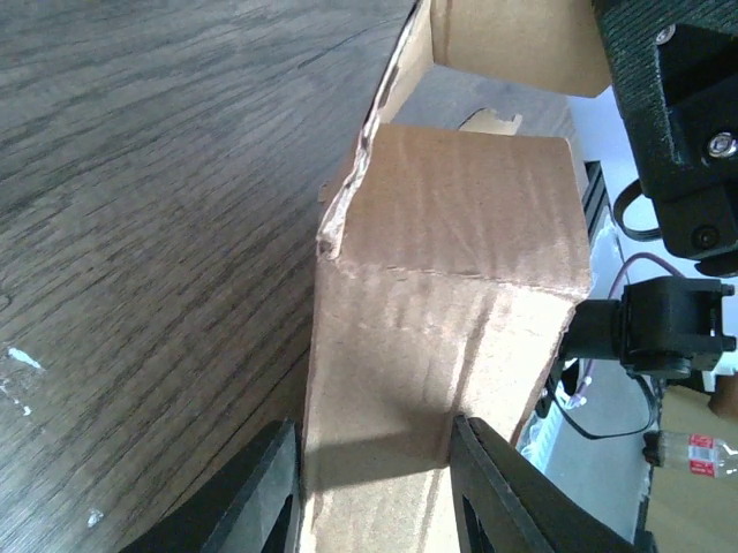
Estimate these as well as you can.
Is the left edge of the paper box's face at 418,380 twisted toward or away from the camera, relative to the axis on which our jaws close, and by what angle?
toward the camera by 1 degree

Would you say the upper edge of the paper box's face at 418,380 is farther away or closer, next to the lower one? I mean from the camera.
closer

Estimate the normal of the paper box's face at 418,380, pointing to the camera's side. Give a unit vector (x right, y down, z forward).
x=0.00, y=0.40, z=-0.92

